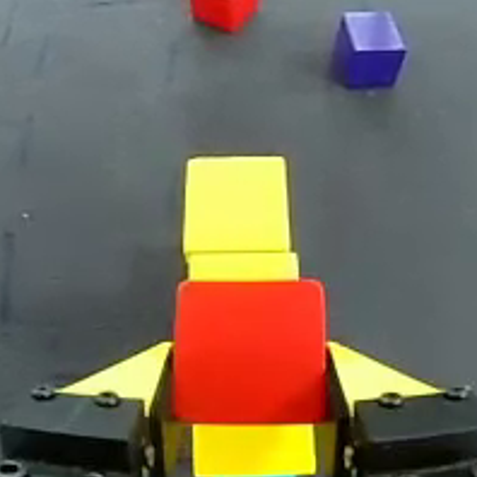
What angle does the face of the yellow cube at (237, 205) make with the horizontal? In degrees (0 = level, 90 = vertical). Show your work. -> Normal (right, down, forward): [-0.02, -0.35, -0.94]
Up: [-0.02, -0.37, -0.93]
Result: 1 degree.
